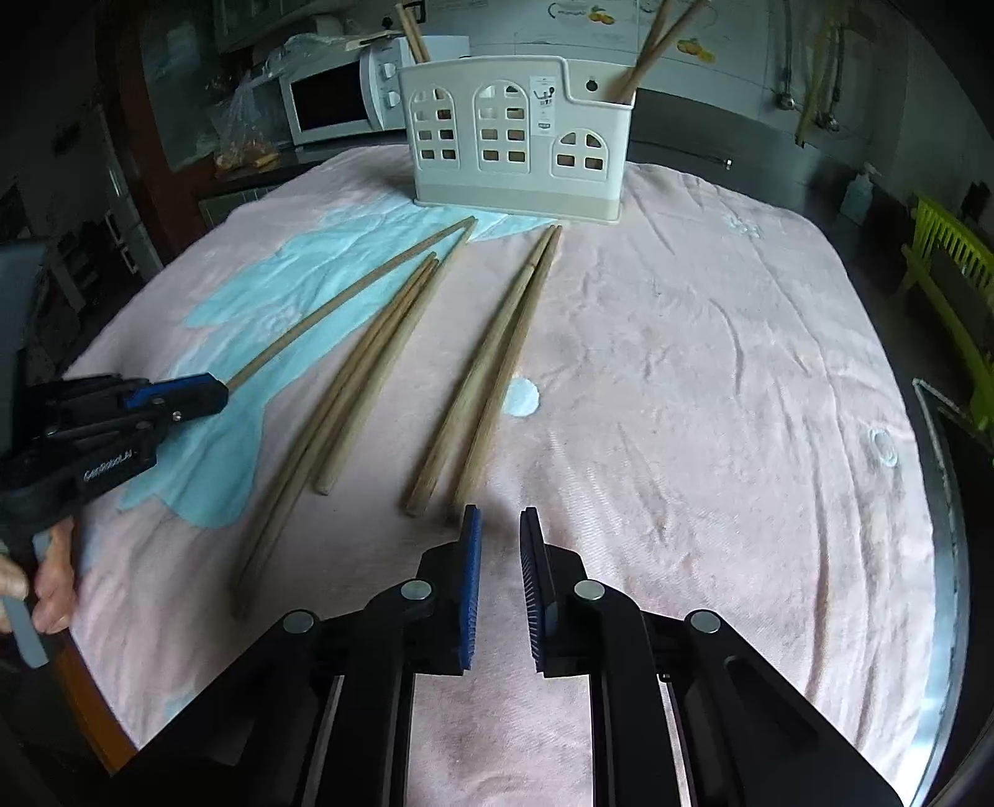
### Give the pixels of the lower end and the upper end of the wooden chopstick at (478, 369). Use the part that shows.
(410, 515) and (550, 226)

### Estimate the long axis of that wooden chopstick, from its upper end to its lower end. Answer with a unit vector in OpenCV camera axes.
x=-0.31, y=0.75, z=-0.58

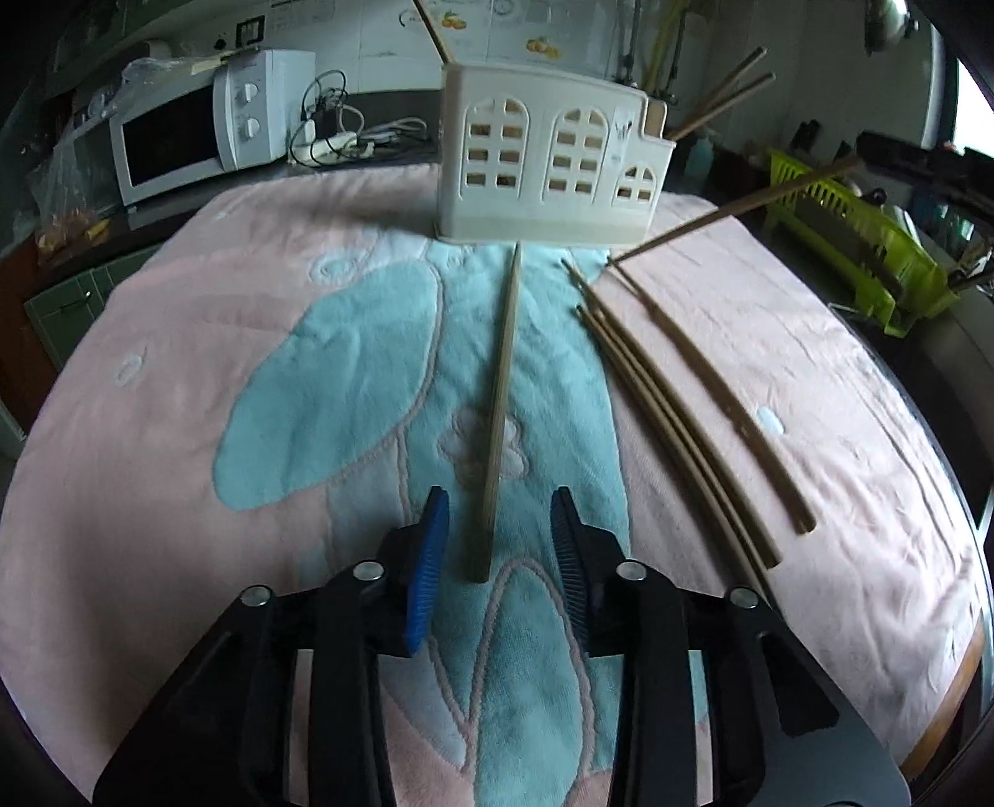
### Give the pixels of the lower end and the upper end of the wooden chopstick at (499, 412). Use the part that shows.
(481, 582) and (517, 242)

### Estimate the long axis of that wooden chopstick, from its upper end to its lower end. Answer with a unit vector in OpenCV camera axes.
x=-0.09, y=0.76, z=-0.64

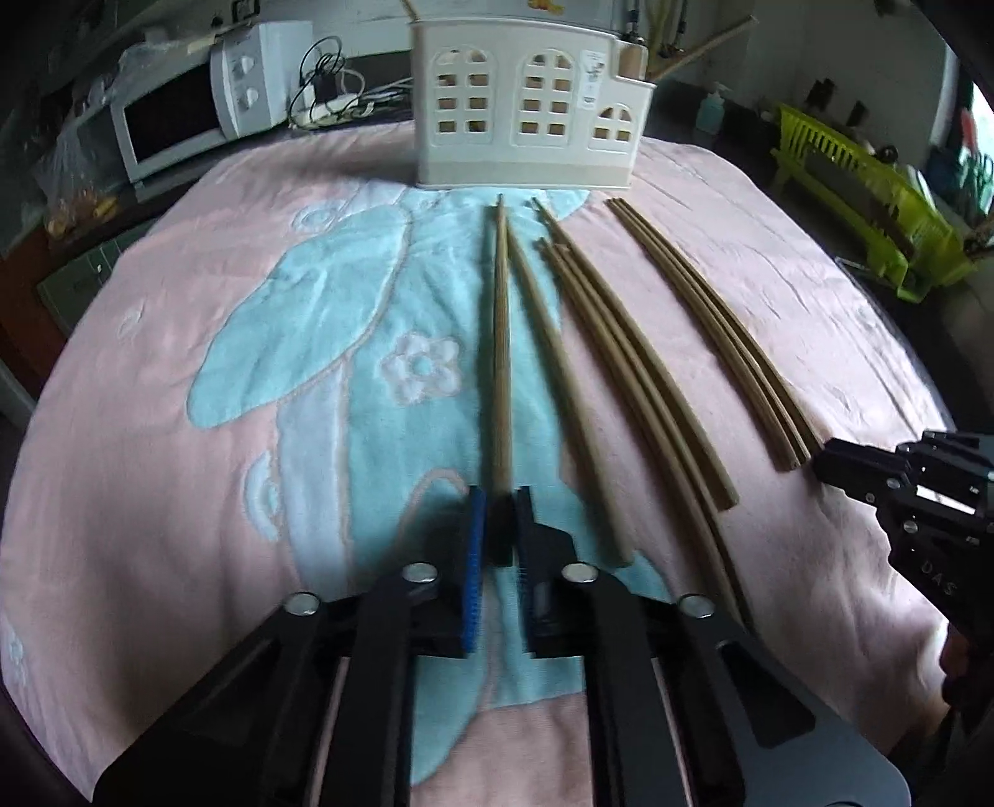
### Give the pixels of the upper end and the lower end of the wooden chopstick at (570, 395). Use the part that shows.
(506, 226) and (623, 566)

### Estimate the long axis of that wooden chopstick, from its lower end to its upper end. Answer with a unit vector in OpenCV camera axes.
x=-0.18, y=-0.82, z=0.54

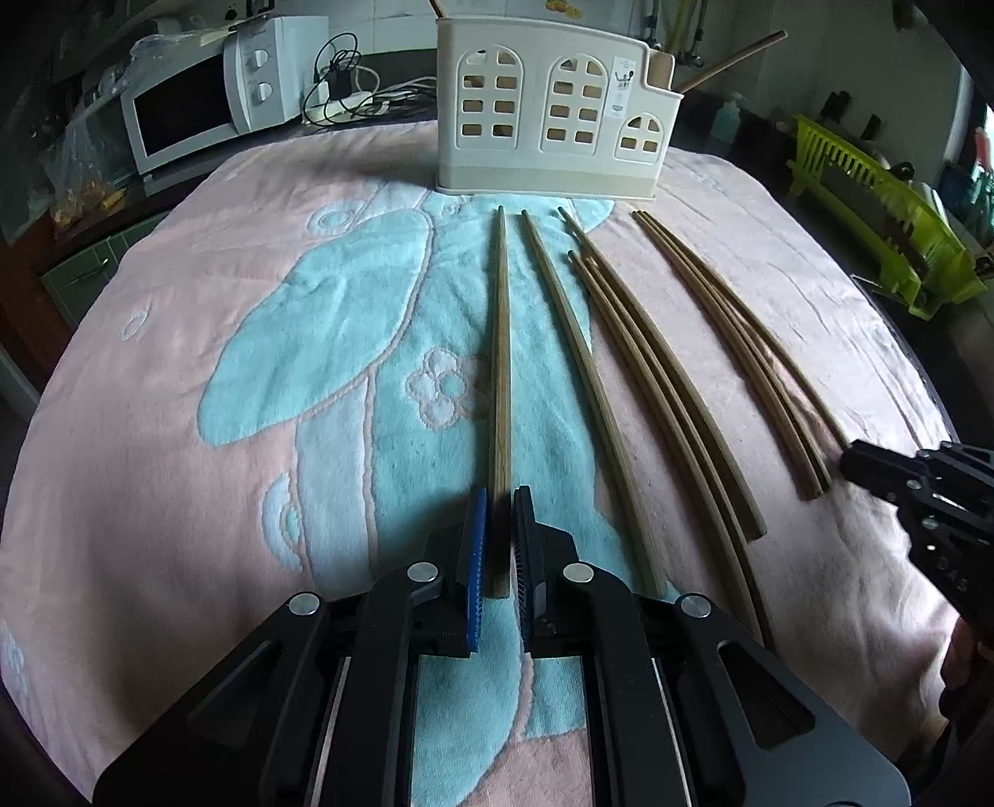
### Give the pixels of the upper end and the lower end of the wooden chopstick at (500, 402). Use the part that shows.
(502, 206) and (498, 598)

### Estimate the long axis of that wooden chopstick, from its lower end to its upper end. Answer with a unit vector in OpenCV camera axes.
x=0.01, y=-0.83, z=0.56

